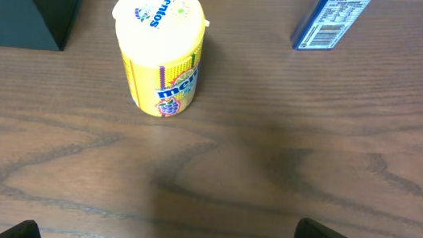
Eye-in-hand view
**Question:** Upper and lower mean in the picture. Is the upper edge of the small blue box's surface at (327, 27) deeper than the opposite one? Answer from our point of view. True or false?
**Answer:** false

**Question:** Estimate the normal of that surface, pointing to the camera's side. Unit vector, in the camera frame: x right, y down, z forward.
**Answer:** x=0.06, y=0.90, z=-0.43

